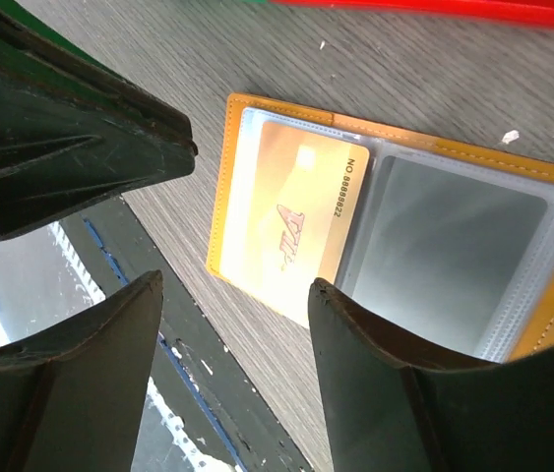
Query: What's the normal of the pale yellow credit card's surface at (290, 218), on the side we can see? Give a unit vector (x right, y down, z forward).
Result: (-0.60, 0.21, -0.77)
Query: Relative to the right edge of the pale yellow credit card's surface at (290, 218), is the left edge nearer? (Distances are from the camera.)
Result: No
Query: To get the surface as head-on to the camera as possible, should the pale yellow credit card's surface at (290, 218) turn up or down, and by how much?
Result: Turn it up by 13 degrees
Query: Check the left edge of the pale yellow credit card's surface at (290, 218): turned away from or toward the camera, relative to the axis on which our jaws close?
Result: Away from the camera
